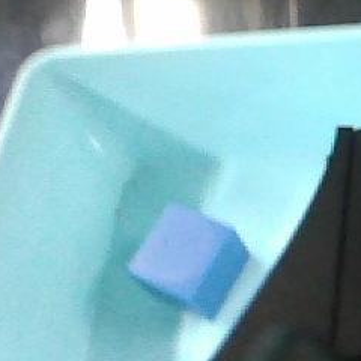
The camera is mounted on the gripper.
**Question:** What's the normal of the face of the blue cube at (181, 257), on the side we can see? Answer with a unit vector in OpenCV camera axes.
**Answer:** x=-0.28, y=-0.42, z=-0.87

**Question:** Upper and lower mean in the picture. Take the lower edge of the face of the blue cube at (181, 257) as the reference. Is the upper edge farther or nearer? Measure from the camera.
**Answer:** Farther.

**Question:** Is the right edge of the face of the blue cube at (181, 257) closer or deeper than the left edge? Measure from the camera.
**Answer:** Closer.

